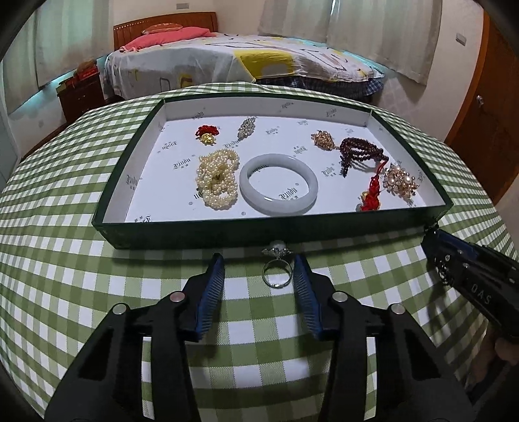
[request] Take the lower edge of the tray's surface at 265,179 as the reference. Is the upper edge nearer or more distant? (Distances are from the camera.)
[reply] More distant
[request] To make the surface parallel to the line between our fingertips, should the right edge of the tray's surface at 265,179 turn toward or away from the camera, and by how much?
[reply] Turn it 4° toward the camera
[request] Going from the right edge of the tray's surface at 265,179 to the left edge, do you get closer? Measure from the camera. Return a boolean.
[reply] True
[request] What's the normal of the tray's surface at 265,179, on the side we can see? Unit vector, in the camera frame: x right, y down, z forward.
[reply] x=0.08, y=-0.61, z=-0.79
